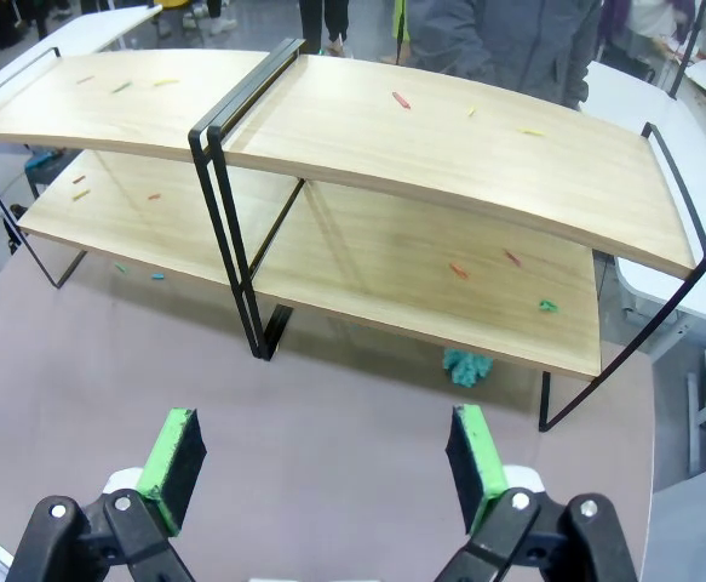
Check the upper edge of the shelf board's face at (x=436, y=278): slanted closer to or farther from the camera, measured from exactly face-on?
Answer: Farther
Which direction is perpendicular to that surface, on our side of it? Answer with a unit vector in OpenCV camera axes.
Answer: (0.04, -0.60, -0.80)
